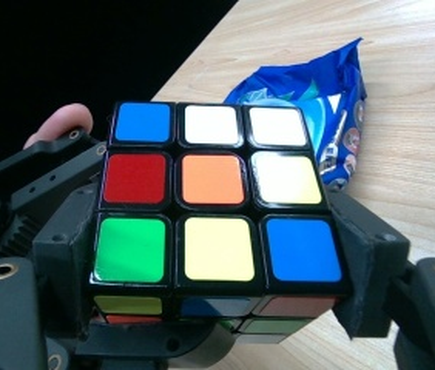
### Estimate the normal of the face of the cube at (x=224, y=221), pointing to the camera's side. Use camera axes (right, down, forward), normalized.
[0.20, -0.55, -0.81]

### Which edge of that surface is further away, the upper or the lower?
The upper edge

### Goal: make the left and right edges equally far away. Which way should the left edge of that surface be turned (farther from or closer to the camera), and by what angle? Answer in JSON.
{"turn": "farther", "degrees": 14}

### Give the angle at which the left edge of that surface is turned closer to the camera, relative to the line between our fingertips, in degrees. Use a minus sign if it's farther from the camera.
5

